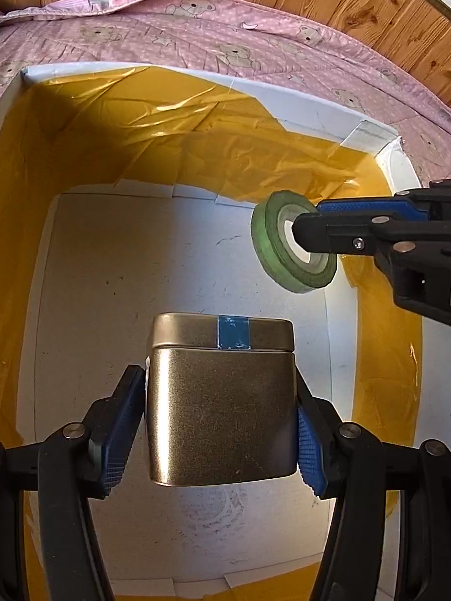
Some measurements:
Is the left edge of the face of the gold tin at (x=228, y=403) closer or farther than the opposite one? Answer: Closer
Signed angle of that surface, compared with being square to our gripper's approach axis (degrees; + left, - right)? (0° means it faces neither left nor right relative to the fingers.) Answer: -15
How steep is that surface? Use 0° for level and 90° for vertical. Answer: 3°
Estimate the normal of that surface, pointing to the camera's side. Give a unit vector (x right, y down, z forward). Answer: x=0.28, y=-0.28, z=-0.92
